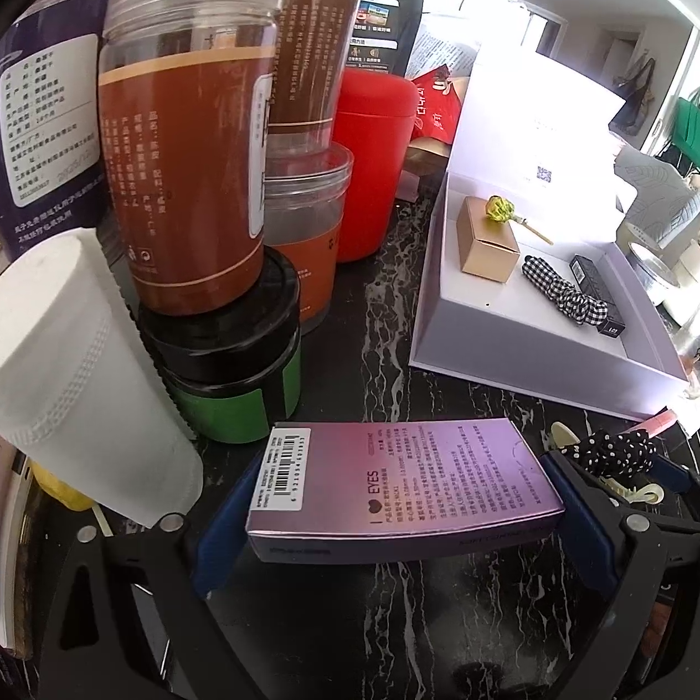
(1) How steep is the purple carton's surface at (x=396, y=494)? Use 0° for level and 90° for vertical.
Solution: 26 degrees.
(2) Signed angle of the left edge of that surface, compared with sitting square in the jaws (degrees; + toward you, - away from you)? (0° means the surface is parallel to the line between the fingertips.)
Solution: 3
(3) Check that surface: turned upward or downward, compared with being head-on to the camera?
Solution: Upward.
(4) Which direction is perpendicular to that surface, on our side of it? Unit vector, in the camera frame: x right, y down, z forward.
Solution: x=-0.01, y=-0.90, z=-0.43
